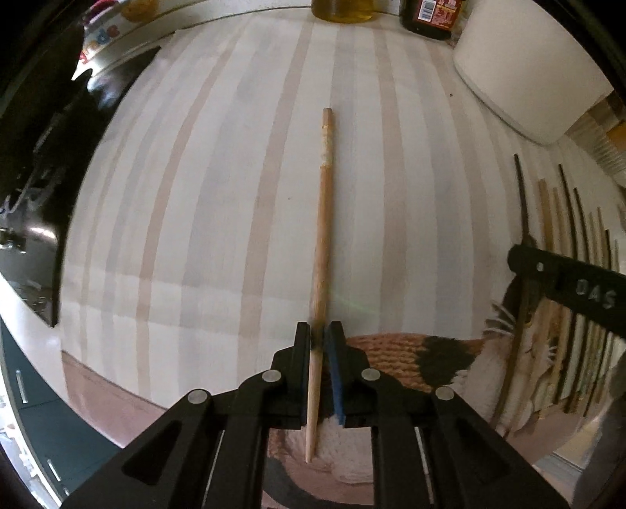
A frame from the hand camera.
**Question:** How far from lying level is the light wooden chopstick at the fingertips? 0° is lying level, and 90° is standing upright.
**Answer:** 0°

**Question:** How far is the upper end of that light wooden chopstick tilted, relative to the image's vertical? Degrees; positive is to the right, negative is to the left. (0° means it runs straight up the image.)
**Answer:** 3

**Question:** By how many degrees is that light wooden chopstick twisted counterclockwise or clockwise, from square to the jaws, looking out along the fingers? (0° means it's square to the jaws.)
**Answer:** 3° CW

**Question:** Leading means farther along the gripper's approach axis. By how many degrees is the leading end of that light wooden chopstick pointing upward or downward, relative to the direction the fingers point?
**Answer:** 67° up

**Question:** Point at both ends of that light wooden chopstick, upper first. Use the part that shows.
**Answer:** x=329, y=108 and x=309, y=462

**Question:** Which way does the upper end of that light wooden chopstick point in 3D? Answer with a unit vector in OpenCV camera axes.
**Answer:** [0.06, -0.98, 0.19]

